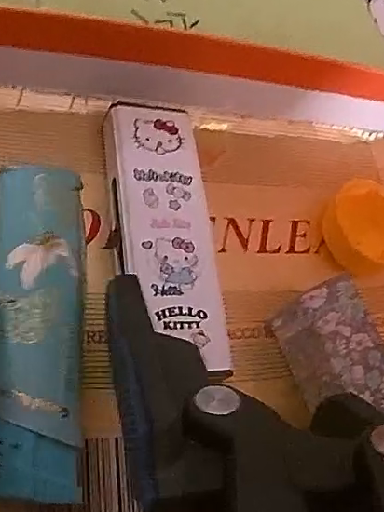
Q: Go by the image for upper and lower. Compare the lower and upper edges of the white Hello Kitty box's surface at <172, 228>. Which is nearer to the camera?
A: lower
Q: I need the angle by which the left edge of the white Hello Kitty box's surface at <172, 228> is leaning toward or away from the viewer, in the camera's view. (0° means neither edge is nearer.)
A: toward by 25°
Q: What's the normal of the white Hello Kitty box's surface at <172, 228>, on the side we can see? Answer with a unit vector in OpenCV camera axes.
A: [0.41, -0.40, -0.82]
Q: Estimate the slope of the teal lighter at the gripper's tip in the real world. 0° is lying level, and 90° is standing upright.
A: 0°
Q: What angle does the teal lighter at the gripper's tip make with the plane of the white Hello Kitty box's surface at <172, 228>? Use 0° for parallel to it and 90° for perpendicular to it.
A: 0°
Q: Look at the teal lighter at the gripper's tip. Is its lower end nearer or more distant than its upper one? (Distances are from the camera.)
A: nearer
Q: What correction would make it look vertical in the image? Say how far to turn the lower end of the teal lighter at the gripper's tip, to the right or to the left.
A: turn it right by 3°
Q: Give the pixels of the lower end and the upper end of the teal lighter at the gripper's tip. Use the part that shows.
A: <24, 502> and <42, 166>
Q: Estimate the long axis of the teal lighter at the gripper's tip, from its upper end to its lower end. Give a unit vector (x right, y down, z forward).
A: [0.08, 0.91, -0.40]
